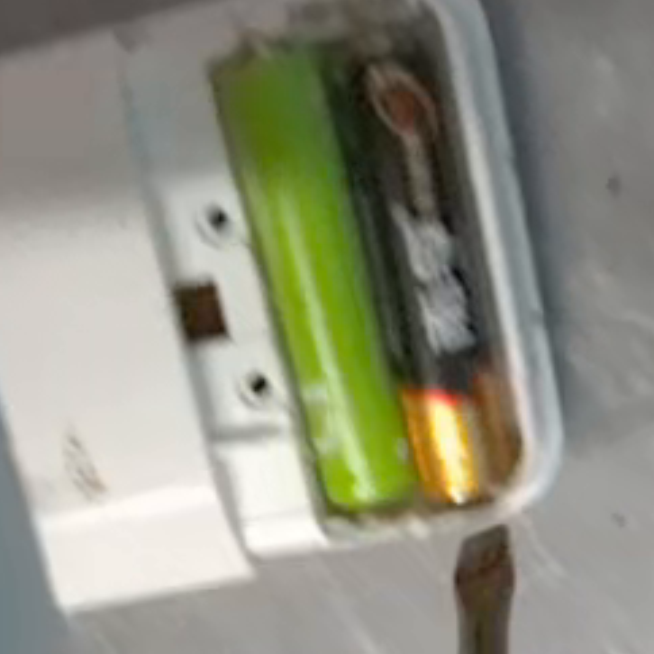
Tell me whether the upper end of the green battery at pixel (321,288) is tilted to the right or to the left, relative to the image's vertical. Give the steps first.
Ends: upper (264,46); lower (375,515)
Result: left
